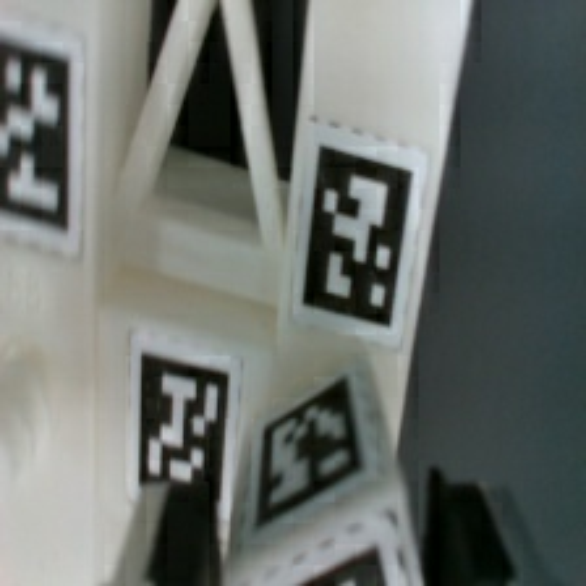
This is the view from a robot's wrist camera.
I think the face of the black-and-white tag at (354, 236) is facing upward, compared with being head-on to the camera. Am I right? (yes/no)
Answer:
No
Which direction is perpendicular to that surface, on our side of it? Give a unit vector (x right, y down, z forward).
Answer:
[-0.02, 0.32, -0.95]
